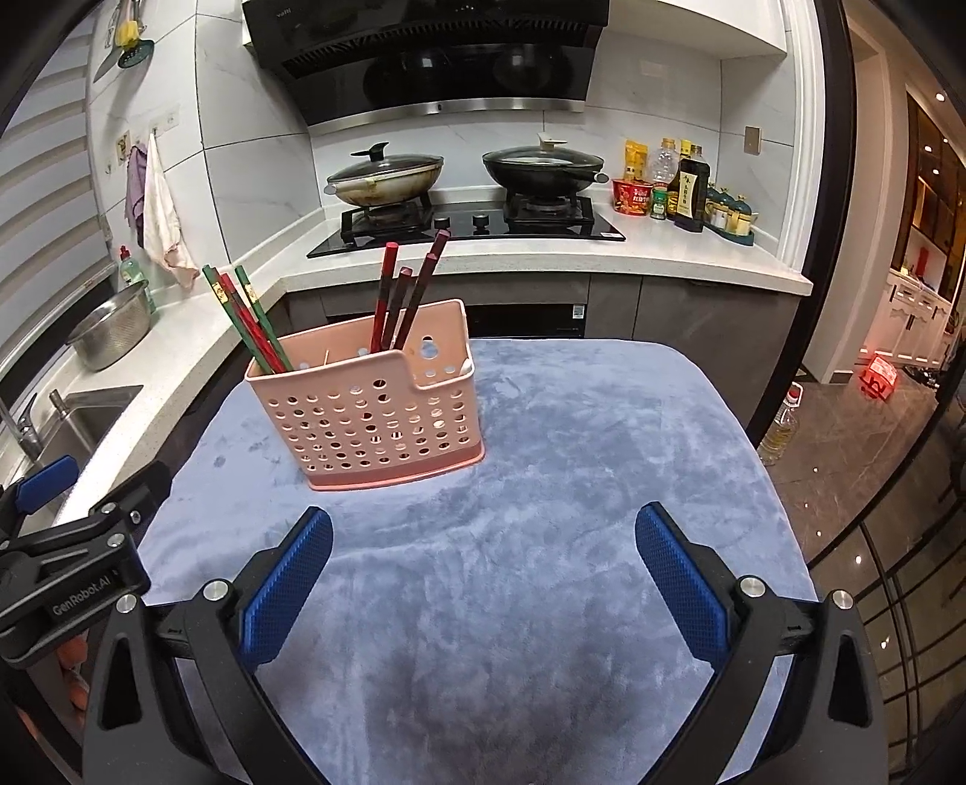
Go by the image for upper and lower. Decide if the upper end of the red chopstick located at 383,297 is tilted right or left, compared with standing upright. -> Right.
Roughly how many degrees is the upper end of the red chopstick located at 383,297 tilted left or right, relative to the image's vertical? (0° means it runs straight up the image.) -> Right by 10 degrees.
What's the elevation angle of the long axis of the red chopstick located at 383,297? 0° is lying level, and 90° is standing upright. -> 68 degrees.
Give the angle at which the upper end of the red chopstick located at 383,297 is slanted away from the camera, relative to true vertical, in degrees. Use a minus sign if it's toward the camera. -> -12
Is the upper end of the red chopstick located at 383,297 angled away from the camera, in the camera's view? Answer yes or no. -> No.
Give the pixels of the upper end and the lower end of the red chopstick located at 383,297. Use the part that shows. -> 393,242 and 374,353
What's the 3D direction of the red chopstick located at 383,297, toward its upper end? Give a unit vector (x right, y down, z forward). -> [0.29, -0.68, -0.67]
